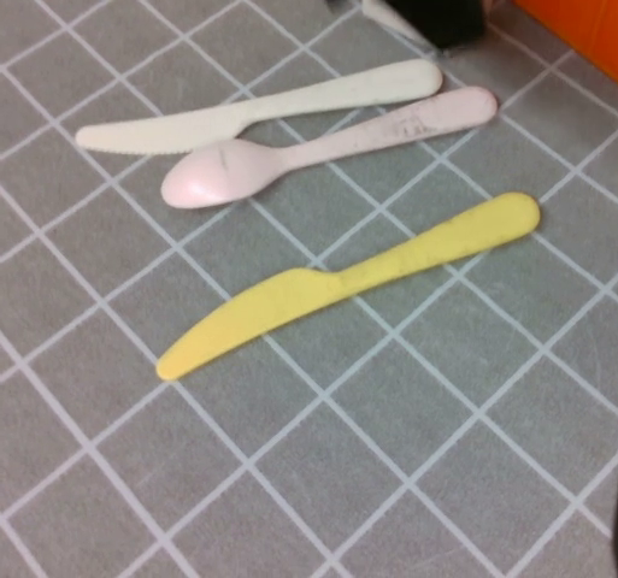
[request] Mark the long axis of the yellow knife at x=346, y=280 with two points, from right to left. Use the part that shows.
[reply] x=538, y=207 and x=149, y=355
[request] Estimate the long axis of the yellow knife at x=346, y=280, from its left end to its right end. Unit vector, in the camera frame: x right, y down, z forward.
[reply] (0.93, -0.36, 0.05)
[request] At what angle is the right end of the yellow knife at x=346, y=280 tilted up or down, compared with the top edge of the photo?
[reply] 21 degrees up
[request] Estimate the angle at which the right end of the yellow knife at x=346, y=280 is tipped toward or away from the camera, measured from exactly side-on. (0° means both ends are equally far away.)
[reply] 6 degrees away
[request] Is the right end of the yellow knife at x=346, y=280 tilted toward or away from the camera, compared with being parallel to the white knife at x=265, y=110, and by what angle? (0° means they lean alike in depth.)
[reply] 4 degrees away
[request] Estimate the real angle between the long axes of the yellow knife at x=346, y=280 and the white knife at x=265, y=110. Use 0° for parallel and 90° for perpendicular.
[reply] 7 degrees
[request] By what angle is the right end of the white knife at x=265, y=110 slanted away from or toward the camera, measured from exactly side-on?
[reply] 0 degrees
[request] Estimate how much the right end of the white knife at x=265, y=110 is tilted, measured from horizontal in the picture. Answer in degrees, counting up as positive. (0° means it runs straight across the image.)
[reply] 13
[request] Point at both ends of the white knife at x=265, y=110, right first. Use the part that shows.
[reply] x=440, y=69 and x=80, y=153
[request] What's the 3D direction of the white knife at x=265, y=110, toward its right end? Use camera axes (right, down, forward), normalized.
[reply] (0.97, -0.25, -0.01)
